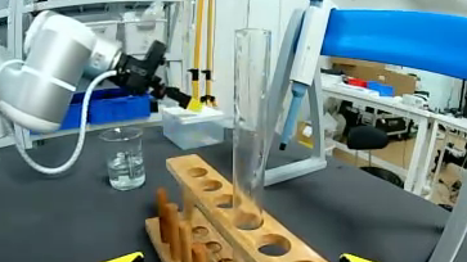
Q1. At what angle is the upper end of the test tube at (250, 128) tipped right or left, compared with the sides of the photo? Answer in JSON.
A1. {"direction": "right", "degrees": 2}

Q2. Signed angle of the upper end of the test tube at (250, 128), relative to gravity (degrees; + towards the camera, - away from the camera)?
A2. 2

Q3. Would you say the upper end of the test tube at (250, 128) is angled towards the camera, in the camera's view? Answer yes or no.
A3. Yes.

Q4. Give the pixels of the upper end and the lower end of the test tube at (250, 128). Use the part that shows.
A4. (253, 29) and (247, 229)

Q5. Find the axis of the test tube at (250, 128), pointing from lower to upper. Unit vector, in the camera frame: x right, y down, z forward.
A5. x=0.01, y=-0.95, z=-0.31

